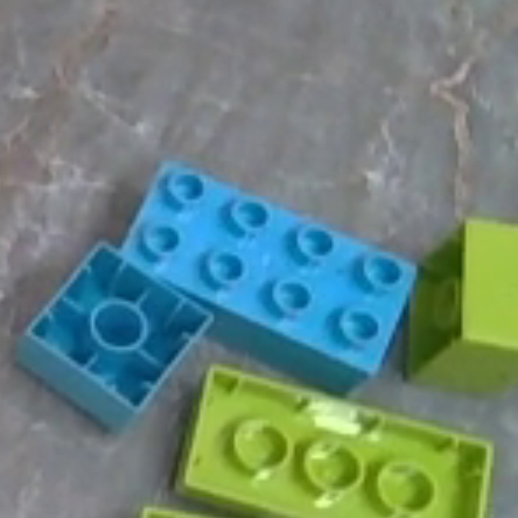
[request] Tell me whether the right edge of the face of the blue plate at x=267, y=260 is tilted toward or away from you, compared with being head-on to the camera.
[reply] Away from me.
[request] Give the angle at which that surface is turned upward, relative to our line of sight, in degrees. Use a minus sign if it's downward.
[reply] 24
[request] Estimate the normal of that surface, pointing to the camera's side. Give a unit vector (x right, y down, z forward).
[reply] (0.28, -0.39, -0.88)
